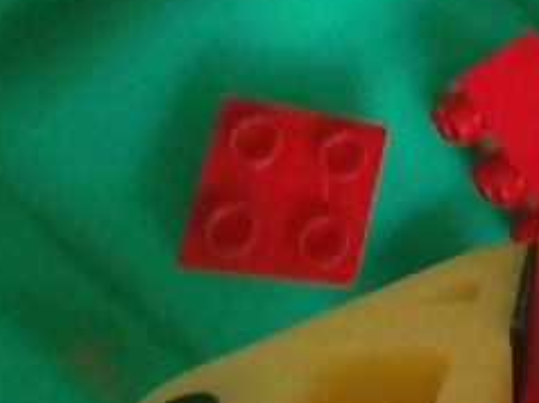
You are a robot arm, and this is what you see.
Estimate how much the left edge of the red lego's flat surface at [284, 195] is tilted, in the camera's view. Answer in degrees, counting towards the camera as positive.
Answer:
3
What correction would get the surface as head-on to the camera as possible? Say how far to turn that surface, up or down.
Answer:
Turn it down by 1 degree.
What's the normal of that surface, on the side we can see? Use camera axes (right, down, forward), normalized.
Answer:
(0.03, -0.02, -1.00)
